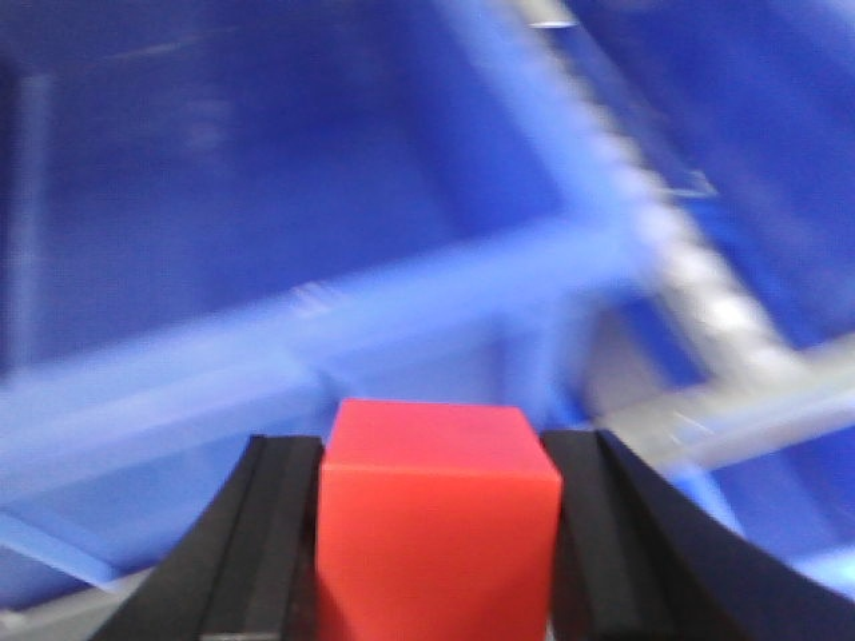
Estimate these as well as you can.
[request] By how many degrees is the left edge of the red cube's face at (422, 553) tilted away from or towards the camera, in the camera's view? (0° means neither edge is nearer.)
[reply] towards by 3°
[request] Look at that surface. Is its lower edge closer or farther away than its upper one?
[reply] farther away
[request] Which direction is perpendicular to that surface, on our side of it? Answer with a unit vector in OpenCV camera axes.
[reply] [0.06, 0.21, -0.98]
